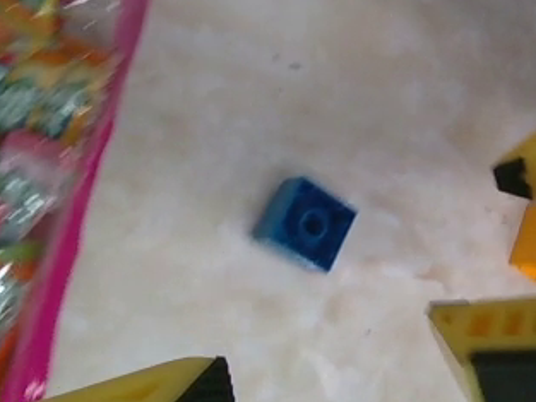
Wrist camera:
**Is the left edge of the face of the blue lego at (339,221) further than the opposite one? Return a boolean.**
false

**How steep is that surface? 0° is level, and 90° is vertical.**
3°

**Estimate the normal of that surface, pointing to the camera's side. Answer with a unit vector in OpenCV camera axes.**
(0.38, -0.04, -0.93)

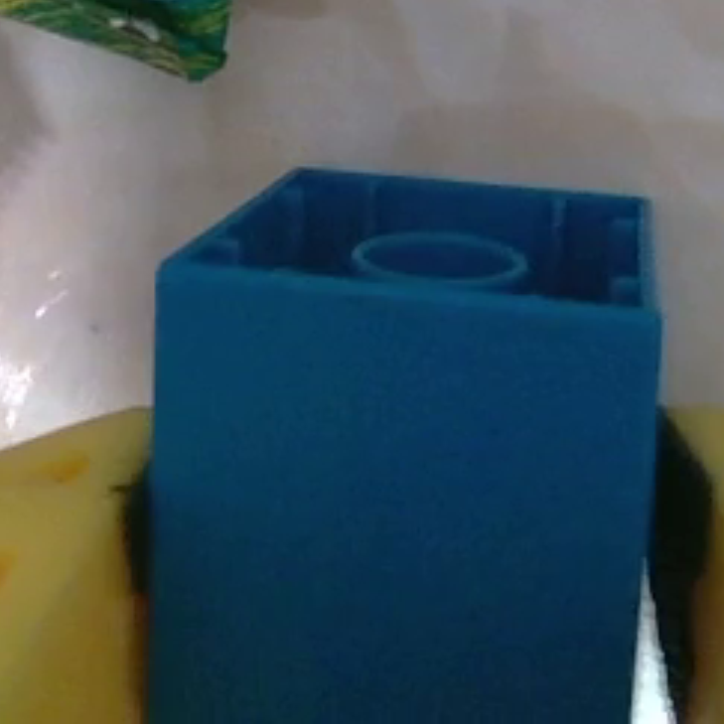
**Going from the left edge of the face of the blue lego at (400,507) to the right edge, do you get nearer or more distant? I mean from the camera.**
nearer

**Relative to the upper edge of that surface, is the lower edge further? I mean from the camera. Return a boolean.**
true

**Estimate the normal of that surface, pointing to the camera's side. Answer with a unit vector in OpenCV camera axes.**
(-0.18, 0.34, -0.92)

